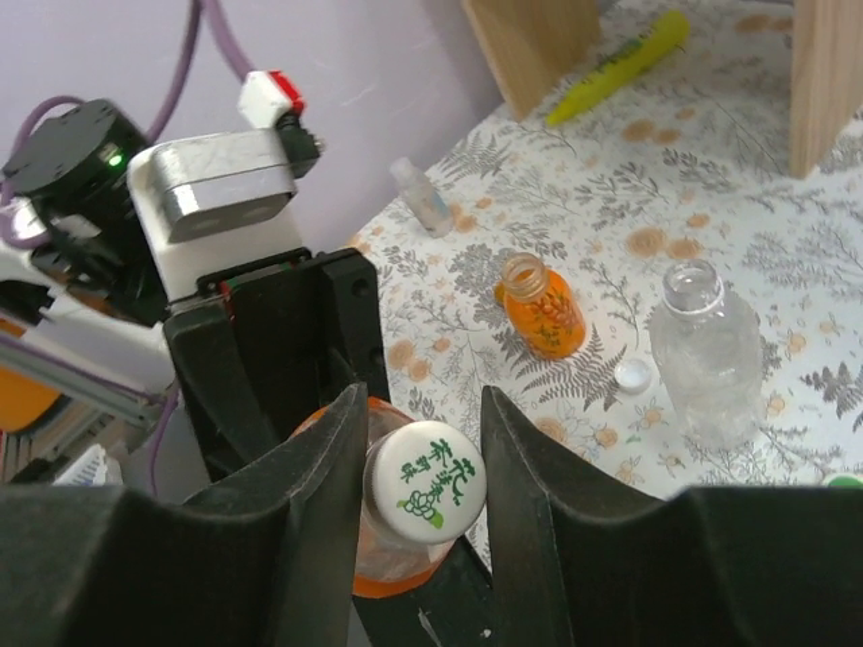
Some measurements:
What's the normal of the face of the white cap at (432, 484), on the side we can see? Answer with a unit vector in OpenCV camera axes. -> [0.30, -0.33, -0.90]
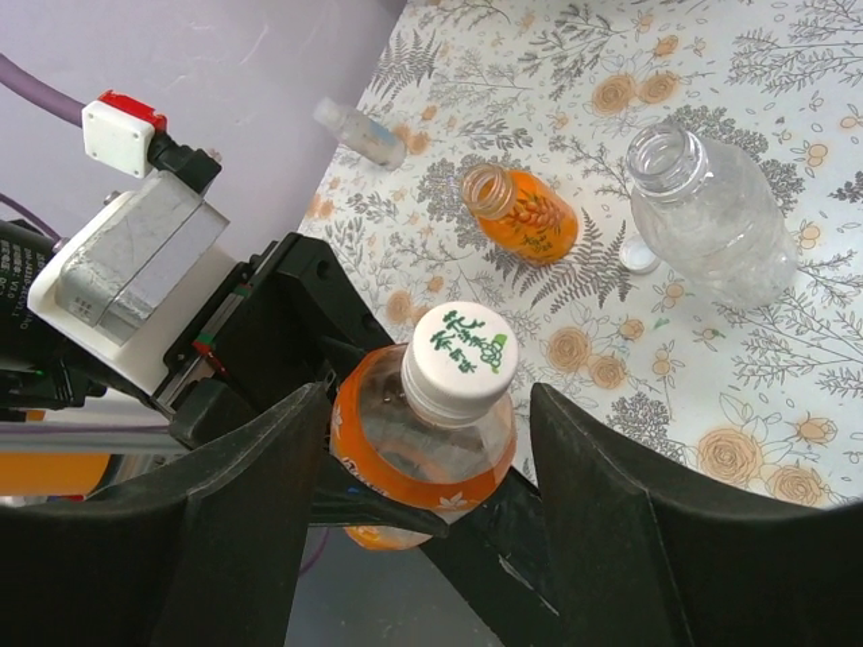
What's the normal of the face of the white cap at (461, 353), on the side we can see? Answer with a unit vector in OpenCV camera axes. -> [0.03, -0.55, -0.84]
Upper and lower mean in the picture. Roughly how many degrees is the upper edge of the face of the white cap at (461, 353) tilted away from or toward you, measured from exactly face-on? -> 30 deg away from me
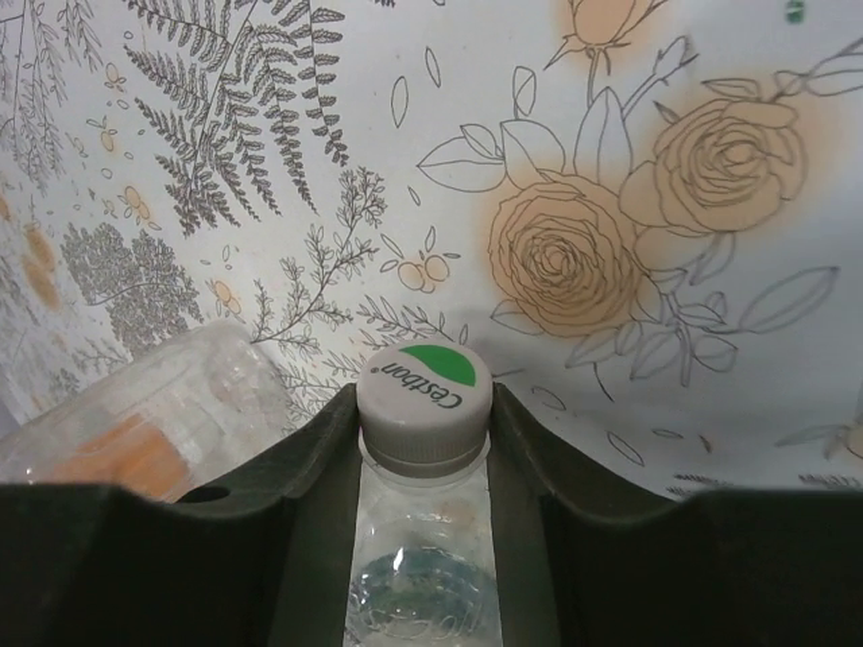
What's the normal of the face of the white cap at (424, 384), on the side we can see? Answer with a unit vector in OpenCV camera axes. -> [-0.02, -0.80, -0.60]
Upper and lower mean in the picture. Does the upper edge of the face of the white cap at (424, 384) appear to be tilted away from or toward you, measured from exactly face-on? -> away from me
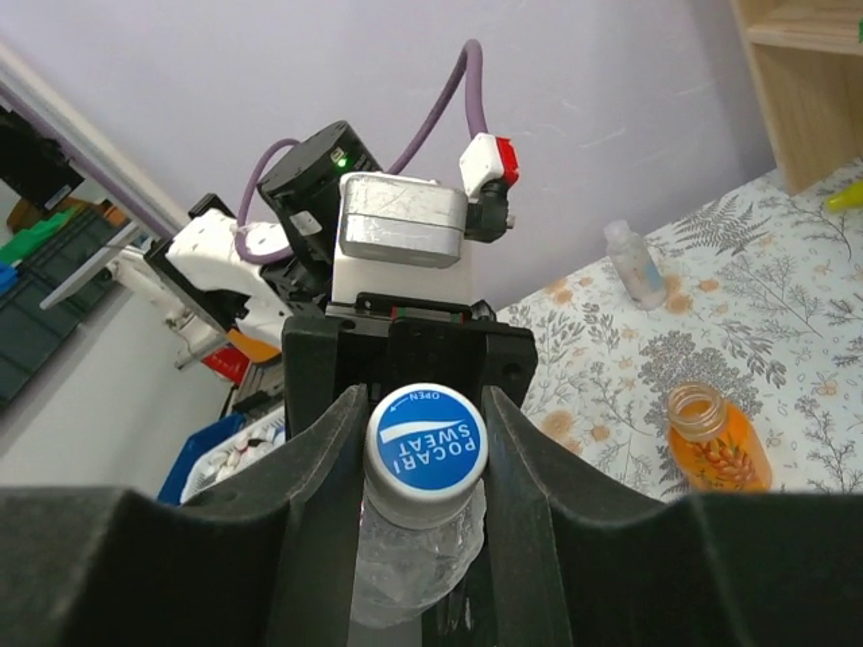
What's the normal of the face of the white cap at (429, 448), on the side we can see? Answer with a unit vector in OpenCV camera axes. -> [0.11, -0.60, -0.79]
